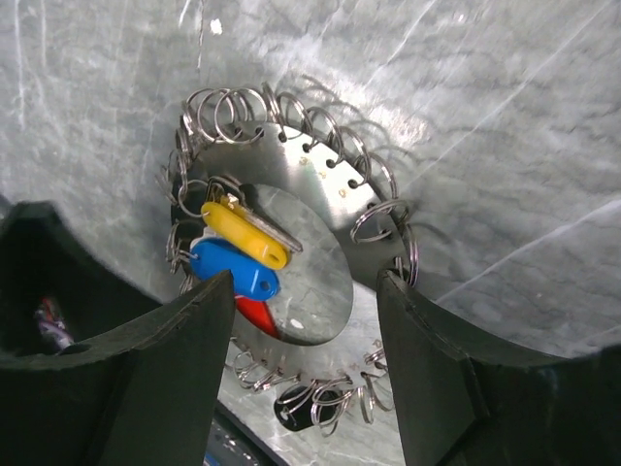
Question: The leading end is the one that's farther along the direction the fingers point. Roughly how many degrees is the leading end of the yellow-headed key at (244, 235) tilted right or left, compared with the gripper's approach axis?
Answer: left by 58 degrees

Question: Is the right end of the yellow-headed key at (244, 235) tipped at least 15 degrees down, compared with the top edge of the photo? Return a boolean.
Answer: true

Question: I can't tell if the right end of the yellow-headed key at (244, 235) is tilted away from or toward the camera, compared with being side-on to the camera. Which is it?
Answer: toward

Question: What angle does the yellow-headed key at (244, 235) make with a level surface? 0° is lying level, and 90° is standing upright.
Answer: 7 degrees

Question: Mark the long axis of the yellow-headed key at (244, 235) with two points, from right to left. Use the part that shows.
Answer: (285, 265) and (202, 205)

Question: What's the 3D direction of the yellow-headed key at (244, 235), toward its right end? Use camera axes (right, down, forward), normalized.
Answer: (0.81, 0.56, -0.17)

